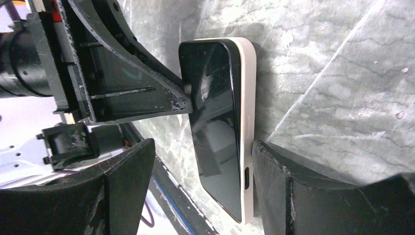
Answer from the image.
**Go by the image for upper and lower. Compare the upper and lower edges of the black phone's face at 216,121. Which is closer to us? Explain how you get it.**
Normal (right, down, forward): [-0.82, 0.29, -0.49]
Result: Upper

